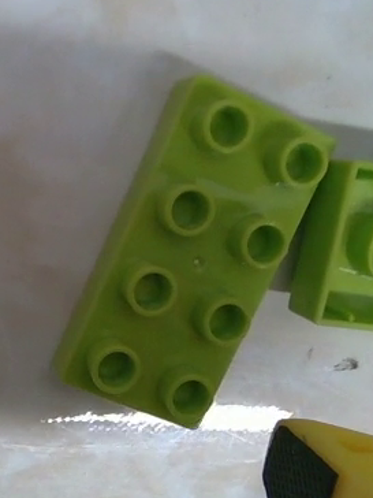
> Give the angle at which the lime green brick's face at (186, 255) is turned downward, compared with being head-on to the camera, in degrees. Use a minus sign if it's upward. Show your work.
Normal (right, down, forward): x=0.34, y=0.15, z=-0.93
Result: 10
